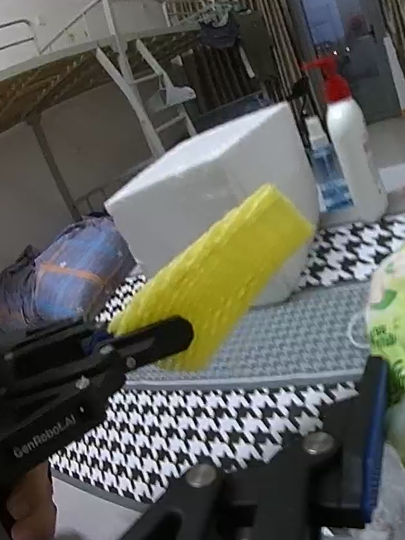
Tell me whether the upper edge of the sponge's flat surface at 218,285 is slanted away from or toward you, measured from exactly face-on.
toward
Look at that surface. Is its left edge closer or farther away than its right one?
closer
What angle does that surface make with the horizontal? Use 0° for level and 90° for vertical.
82°
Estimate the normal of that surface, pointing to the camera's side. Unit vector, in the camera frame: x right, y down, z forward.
x=0.13, y=0.51, z=-0.85
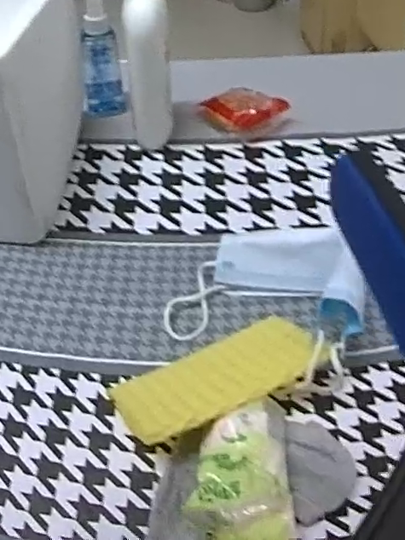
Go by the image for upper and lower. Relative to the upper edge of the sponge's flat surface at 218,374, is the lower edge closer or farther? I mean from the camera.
closer
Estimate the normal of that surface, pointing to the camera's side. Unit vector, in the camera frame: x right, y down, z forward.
x=-0.34, y=-0.88, z=-0.33
